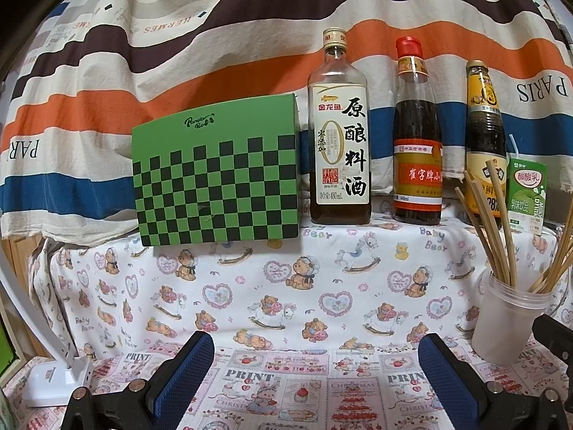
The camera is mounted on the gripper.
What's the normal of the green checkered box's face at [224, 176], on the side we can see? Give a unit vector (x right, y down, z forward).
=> x=-0.09, y=0.18, z=-0.98
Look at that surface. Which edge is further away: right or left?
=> left
